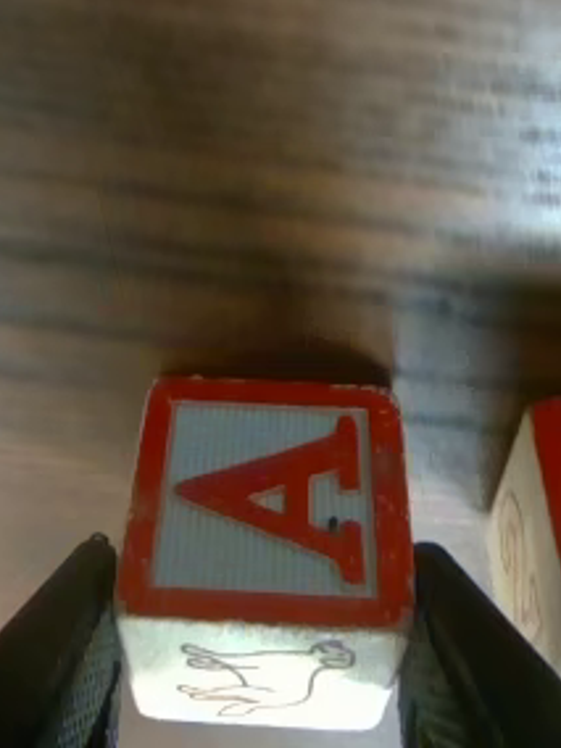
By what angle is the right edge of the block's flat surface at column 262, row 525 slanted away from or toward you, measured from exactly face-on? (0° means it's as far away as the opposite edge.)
2° away
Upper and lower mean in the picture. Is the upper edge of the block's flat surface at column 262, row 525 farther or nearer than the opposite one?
Farther
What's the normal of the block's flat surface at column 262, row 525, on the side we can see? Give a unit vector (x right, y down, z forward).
(0.05, -0.61, -0.79)
